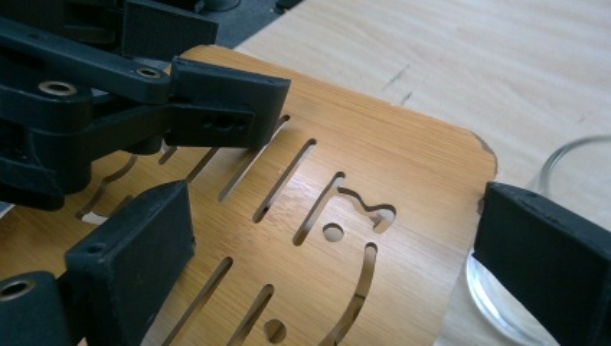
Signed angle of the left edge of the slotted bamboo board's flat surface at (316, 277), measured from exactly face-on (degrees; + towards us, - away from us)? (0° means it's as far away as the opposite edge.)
-6

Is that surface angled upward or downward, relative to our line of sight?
Upward.

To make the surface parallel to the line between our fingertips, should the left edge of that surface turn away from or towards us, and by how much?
Turn it 8° towards us.

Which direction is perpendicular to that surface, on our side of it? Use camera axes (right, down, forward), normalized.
[-0.13, -0.45, -0.88]

